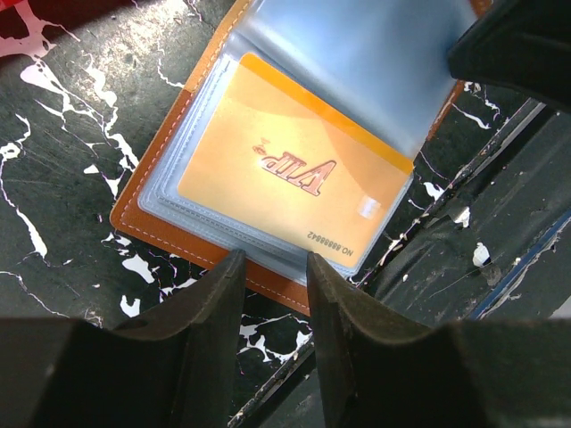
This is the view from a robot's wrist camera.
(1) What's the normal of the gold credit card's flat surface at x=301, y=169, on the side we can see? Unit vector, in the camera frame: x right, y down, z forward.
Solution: [0.30, 0.33, -0.89]
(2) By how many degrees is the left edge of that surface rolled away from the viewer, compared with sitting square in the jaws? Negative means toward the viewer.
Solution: -16
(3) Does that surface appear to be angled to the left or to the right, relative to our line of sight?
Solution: Right
